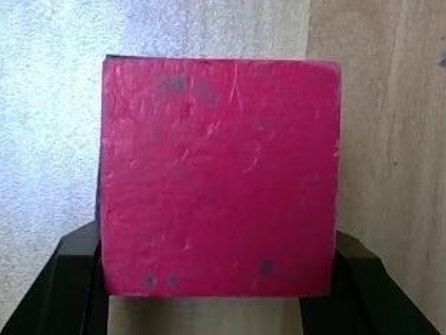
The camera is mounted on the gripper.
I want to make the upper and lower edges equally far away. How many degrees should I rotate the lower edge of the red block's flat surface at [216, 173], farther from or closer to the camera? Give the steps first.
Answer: Normal (right, down, forward): (0.12, 0.03, -0.99)
Result: turn it closer to the camera by 2°
